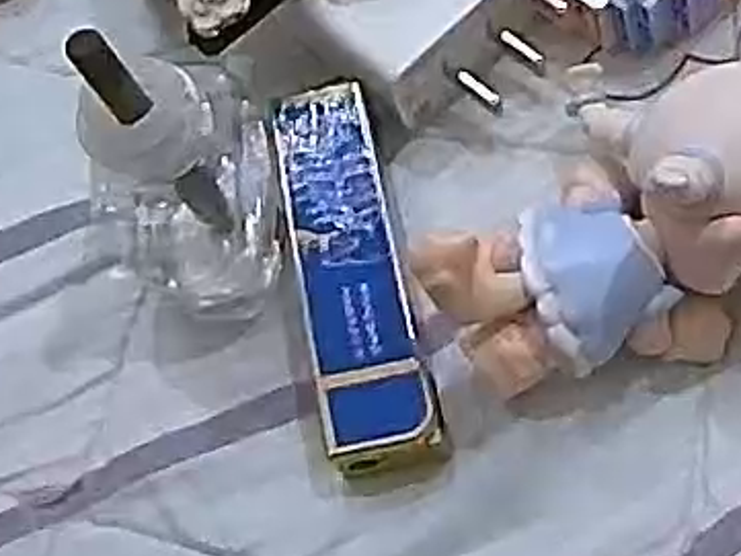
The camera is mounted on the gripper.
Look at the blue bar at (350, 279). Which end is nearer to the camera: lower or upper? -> Lower
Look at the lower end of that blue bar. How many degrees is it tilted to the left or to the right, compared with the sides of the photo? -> 13° right
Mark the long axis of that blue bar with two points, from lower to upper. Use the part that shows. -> (397, 468) and (306, 87)
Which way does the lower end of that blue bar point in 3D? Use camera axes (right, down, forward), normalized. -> x=0.20, y=0.88, z=-0.43
